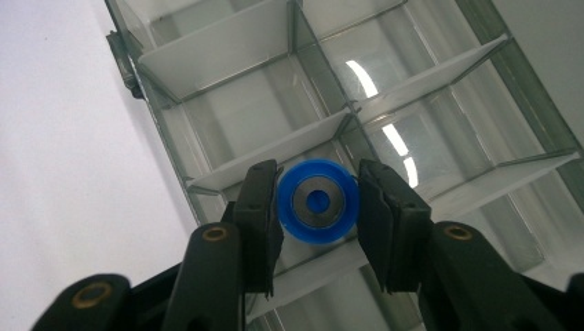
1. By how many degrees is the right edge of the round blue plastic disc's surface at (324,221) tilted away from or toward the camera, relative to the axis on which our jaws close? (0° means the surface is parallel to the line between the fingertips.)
toward by 1°
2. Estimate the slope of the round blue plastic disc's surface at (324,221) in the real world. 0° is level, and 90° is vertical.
8°
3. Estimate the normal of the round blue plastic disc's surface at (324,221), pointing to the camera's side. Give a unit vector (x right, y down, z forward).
x=-0.01, y=0.00, z=-1.00
